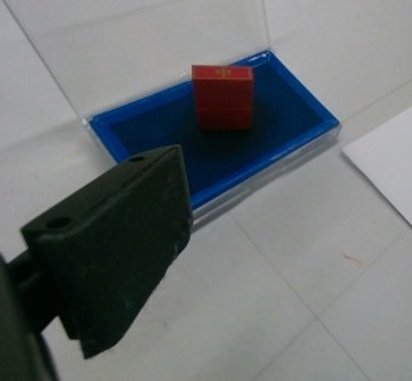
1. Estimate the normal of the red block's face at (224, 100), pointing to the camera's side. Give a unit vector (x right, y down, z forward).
x=0.02, y=0.83, z=-0.56
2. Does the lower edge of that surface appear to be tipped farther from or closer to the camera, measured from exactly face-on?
Farther
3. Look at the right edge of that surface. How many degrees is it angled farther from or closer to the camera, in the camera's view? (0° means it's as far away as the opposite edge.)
Farther by 2 deg
